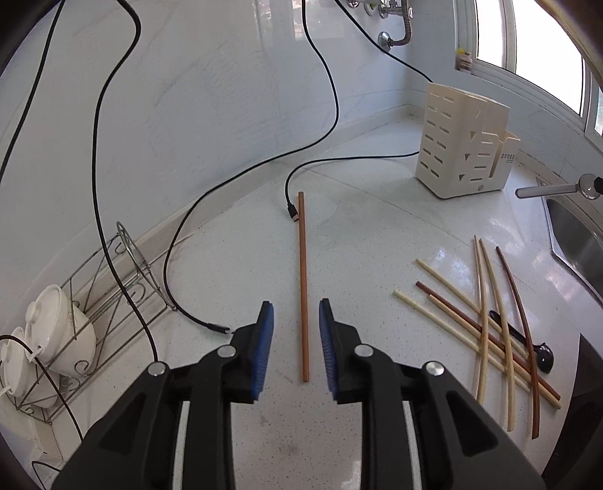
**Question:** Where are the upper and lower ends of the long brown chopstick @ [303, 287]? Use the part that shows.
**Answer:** [301, 191] and [305, 382]

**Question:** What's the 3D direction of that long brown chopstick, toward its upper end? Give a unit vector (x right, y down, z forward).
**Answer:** [-0.02, -0.73, 0.69]

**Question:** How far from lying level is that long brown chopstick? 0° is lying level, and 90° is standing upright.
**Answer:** 0 degrees

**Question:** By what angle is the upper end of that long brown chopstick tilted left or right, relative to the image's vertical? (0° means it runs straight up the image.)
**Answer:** 1 degree left

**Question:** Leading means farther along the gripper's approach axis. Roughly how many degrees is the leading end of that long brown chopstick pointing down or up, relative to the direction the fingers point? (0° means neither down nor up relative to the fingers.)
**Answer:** 33 degrees up

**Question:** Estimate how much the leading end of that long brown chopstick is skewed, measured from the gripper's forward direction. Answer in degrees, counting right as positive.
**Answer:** 0

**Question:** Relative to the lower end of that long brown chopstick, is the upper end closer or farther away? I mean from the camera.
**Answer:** farther away

